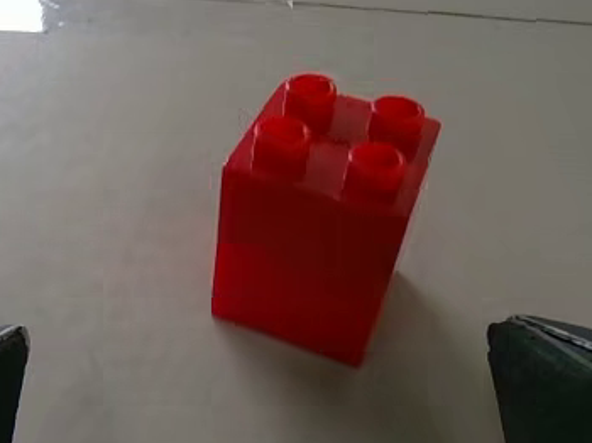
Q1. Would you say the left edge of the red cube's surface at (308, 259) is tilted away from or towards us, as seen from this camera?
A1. away

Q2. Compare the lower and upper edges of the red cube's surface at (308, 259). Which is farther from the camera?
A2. lower

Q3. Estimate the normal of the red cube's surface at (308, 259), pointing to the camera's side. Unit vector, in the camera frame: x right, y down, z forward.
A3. x=-0.28, y=0.53, z=-0.80

